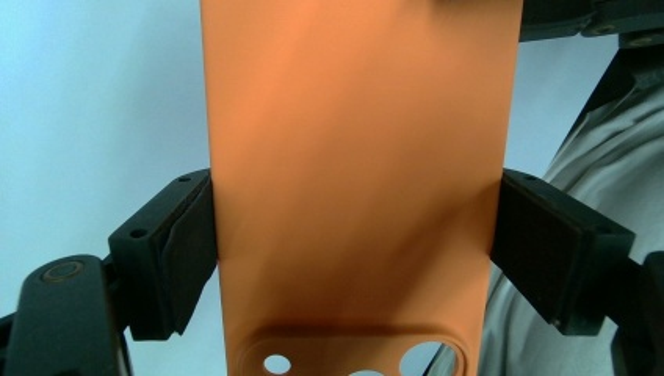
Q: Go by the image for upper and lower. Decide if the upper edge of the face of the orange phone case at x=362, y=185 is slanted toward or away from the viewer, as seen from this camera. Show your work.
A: Normal (right, down, forward): [0.02, 0.23, -0.97]
Result: toward the viewer
